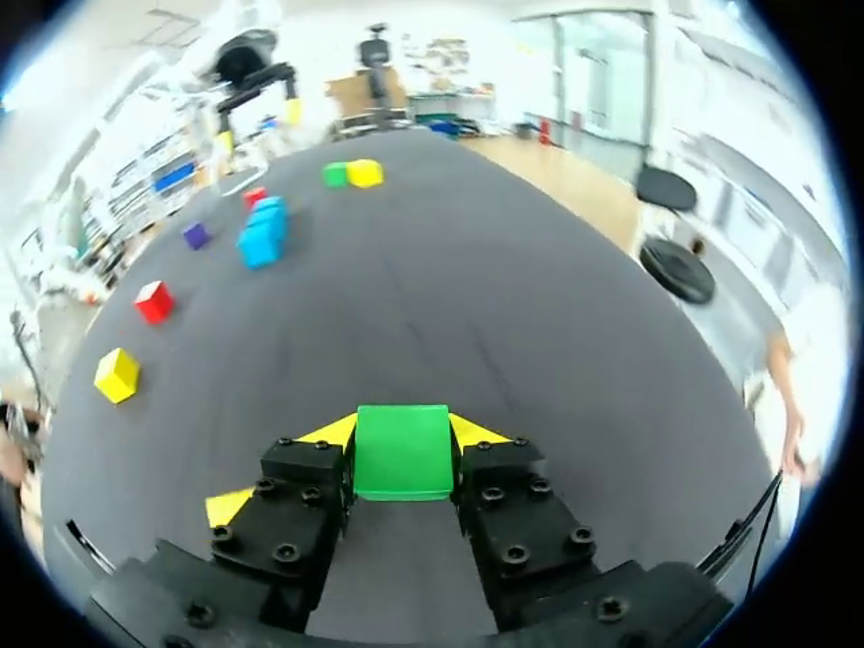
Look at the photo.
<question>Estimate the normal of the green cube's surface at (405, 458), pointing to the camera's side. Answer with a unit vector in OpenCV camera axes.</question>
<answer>(0.02, -0.72, -0.69)</answer>
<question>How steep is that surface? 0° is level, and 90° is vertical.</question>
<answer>5°</answer>
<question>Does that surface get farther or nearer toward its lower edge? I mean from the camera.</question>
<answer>nearer</answer>
